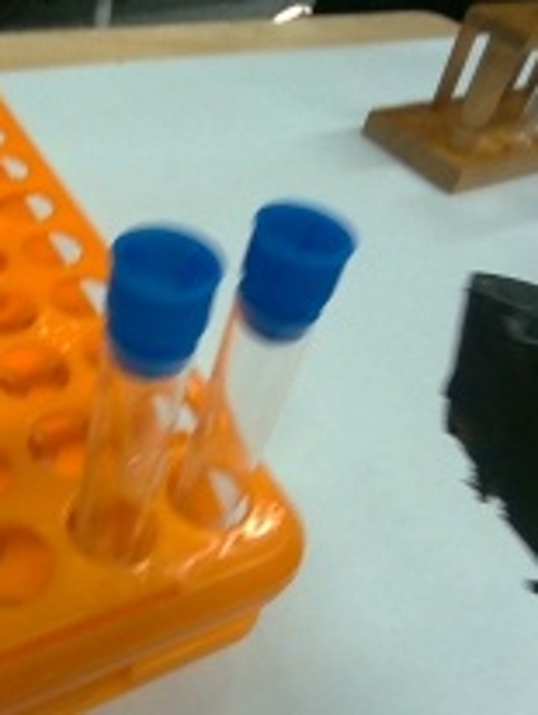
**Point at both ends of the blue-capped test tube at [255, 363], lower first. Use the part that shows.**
[196, 523] and [314, 205]

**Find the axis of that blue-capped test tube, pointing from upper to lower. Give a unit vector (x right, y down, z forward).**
(-0.27, 0.70, 0.66)

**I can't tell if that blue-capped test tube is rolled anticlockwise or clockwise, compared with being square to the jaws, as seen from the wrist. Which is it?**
Clockwise

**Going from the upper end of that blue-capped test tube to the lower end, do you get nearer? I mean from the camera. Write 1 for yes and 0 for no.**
0

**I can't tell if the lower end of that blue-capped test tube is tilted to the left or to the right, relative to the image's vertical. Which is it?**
To the left

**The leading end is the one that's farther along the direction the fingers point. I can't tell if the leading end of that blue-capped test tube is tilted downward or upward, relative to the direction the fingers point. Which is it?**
Downward

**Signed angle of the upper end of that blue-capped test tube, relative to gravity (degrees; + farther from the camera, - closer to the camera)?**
0

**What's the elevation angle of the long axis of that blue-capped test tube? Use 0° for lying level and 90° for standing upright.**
89°

